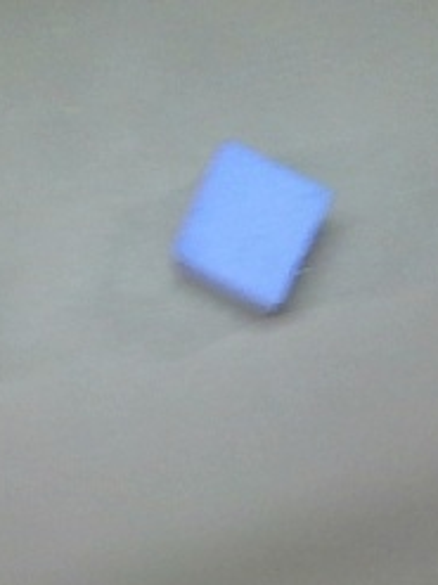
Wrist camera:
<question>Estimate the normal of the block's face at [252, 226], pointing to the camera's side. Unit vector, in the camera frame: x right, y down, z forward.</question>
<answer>[-0.01, -0.09, -1.00]</answer>
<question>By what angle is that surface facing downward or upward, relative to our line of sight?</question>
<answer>9 degrees upward</answer>
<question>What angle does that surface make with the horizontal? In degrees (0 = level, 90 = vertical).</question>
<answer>1 degree</answer>
